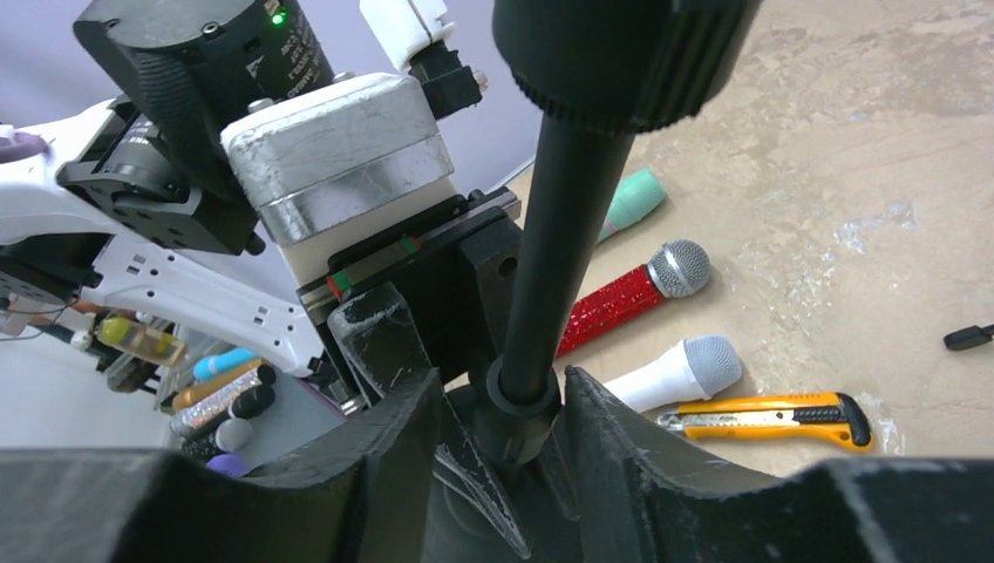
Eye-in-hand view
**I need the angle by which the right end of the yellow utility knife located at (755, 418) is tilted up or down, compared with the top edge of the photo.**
up by 2 deg

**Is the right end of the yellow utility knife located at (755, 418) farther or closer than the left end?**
closer

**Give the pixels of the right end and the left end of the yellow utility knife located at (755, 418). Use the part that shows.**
(868, 415) and (656, 421)

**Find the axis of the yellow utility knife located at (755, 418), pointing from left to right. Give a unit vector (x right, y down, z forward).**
x=0.76, y=-0.19, z=-0.62

